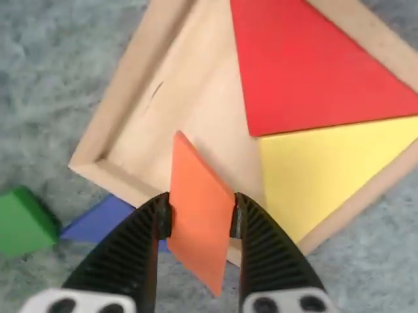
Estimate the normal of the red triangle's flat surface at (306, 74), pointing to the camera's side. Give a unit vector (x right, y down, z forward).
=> x=0.00, y=0.46, z=-0.89
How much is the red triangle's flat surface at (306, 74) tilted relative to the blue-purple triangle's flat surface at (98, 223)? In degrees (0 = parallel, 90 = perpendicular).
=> 5°
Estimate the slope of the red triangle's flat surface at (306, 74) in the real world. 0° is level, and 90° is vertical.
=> 3°
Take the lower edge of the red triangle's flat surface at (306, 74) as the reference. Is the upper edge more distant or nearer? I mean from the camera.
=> nearer
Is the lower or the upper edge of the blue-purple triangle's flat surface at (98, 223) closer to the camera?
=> upper
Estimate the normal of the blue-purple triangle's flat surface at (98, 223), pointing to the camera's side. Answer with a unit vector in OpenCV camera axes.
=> x=0.02, y=0.54, z=-0.84
